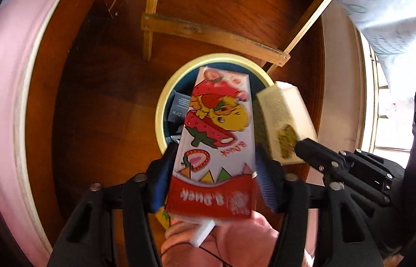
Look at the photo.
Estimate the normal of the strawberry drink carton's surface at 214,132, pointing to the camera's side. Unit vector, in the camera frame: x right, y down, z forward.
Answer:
(0.05, -0.49, -0.87)
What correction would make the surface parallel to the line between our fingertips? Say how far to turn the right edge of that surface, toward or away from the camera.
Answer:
Turn it 4 degrees toward the camera.
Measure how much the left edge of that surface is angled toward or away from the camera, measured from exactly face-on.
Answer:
5 degrees toward.
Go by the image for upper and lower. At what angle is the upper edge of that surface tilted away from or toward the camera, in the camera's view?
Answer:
29 degrees away.
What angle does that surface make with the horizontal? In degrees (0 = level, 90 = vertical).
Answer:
41 degrees.
